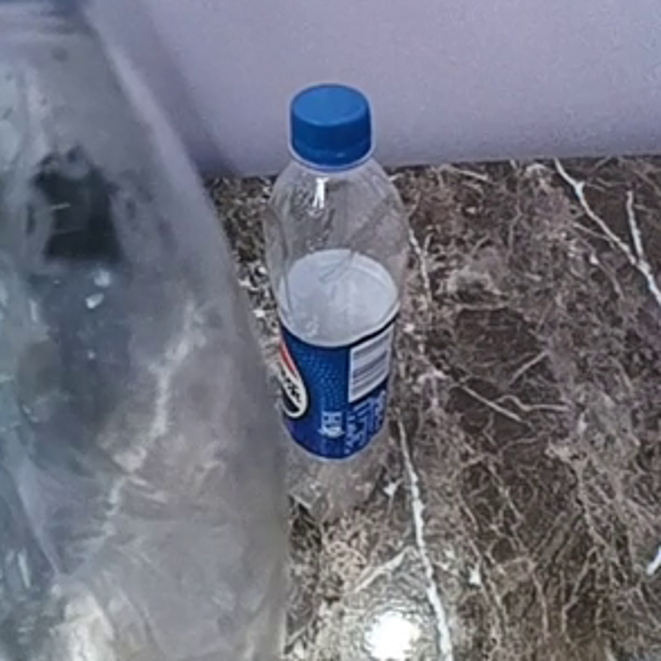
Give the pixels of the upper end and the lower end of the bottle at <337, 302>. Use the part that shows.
<322, 86> and <333, 518>
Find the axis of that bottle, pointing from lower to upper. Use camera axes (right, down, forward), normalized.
(-0.02, -0.78, -0.63)
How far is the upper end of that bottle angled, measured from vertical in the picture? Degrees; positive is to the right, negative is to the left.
-1
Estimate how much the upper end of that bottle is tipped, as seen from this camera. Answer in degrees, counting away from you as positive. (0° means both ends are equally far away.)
-40
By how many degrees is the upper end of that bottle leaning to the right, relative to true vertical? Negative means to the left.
0
